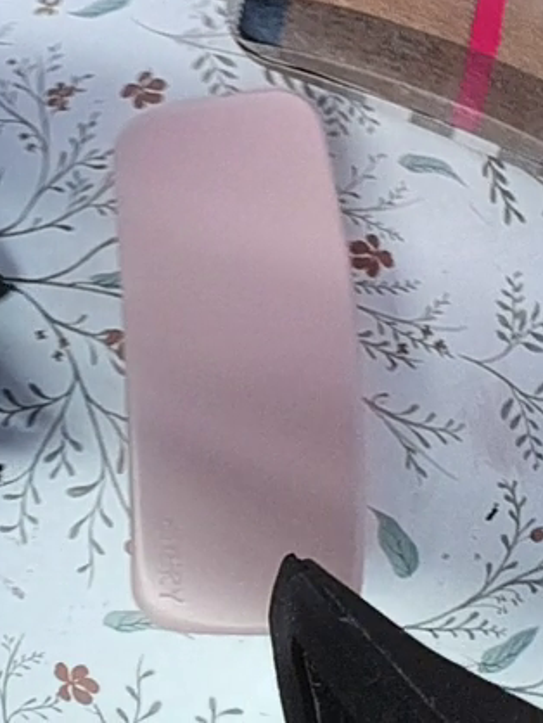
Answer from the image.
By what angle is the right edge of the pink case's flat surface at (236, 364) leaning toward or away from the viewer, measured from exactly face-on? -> 7 degrees toward the viewer
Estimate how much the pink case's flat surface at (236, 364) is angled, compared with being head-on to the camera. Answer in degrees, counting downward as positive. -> -3
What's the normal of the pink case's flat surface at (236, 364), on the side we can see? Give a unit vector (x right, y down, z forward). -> x=-0.06, y=-0.06, z=-1.00
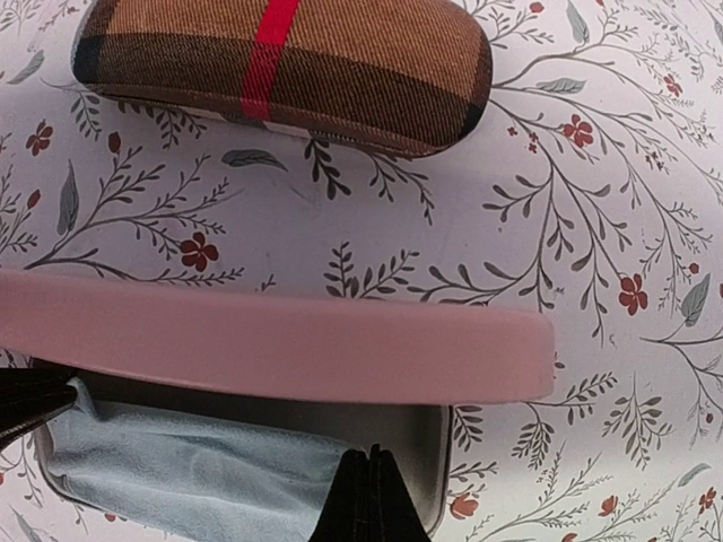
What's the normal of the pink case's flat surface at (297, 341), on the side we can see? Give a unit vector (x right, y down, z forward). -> x=0.06, y=-0.11, z=-0.99
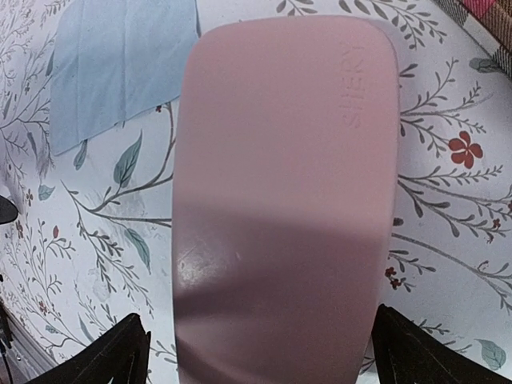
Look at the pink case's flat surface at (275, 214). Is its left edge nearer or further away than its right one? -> Further away
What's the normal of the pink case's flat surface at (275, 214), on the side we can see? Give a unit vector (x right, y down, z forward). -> x=-0.30, y=0.03, z=-0.95
